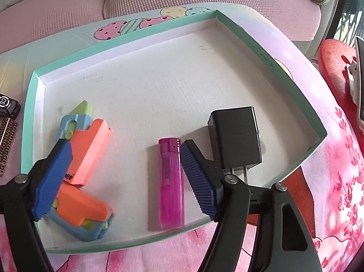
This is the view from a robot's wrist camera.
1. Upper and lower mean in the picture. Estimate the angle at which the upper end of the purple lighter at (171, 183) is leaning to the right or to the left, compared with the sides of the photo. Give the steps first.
Ends: upper (168, 137); lower (172, 228)
Result: 2° left
